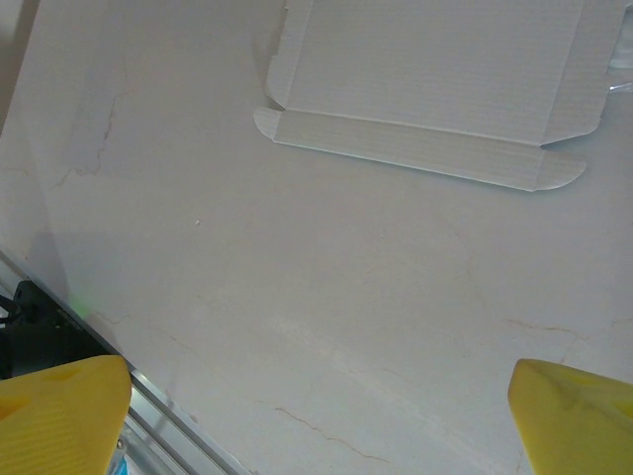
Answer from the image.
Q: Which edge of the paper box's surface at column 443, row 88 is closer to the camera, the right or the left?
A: Right
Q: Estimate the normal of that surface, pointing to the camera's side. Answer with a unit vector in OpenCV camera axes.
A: x=-0.43, y=-0.04, z=-0.90
